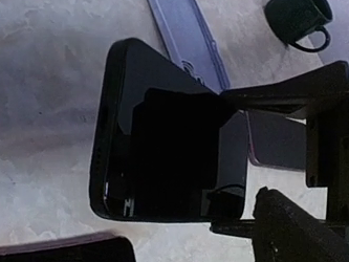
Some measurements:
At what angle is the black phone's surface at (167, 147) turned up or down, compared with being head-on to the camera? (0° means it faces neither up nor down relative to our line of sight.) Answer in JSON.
{"direction": "down", "degrees": 2}
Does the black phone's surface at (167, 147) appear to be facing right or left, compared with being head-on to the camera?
Right
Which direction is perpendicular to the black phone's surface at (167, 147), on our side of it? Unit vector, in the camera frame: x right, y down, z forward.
x=0.87, y=-0.01, z=-0.49
